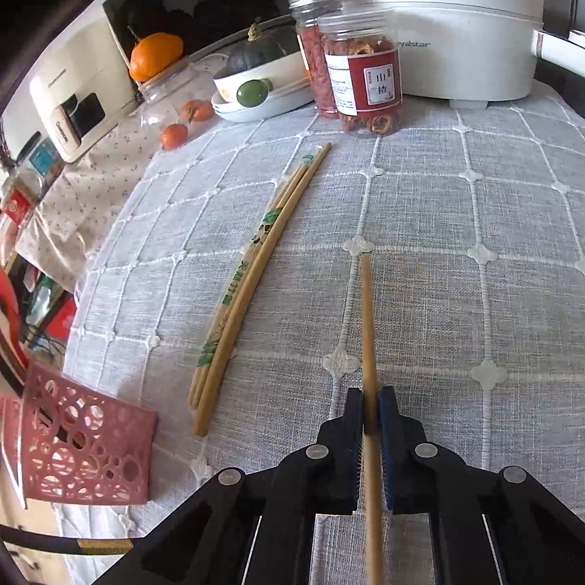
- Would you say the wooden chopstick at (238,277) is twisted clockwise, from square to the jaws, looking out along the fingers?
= Yes
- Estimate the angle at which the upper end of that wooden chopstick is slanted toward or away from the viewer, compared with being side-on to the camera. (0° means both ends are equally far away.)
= 24 degrees away from the viewer
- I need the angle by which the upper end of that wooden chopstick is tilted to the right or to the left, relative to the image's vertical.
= 25 degrees to the right
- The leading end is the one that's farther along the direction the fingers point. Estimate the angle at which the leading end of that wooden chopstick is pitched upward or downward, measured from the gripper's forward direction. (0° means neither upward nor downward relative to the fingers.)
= 55 degrees upward
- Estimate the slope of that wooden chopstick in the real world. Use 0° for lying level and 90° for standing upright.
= 0 degrees
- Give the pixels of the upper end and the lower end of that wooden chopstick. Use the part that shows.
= (306,157) and (190,406)
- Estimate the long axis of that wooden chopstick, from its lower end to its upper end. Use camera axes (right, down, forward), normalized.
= (0.34, -0.87, 0.35)
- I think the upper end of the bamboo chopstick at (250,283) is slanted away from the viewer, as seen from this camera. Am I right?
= Yes
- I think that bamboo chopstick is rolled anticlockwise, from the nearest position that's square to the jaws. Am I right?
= No
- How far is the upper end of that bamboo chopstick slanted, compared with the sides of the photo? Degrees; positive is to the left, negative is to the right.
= -24
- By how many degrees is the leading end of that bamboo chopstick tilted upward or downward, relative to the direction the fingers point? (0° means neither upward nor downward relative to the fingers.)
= 54 degrees upward
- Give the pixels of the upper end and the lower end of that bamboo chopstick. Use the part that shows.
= (328,142) and (197,435)
